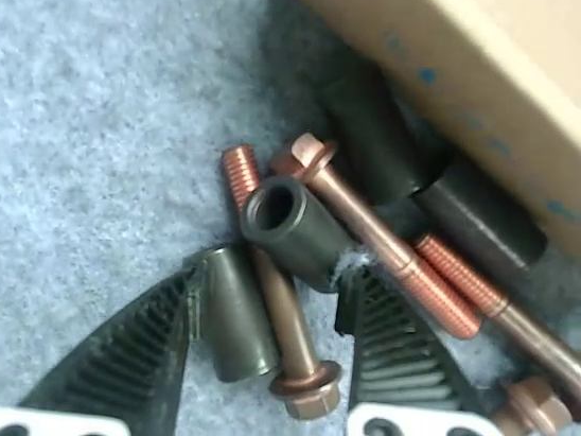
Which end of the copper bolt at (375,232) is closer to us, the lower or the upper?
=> the upper end
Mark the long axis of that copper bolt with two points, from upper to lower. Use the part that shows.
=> (290,141) and (472,336)
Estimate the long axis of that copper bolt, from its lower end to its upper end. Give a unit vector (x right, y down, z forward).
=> x=-0.67, y=-0.69, z=-0.28
